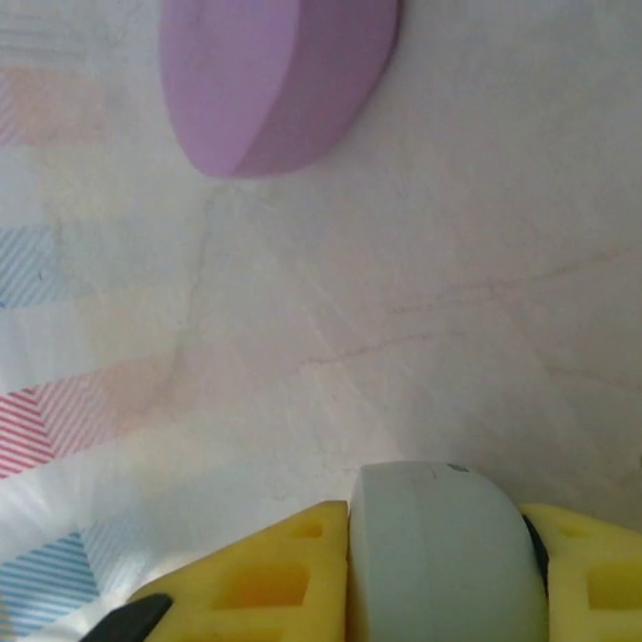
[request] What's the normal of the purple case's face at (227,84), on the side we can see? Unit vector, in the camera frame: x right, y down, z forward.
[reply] [-0.80, 0.28, -0.54]
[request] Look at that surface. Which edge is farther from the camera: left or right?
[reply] left
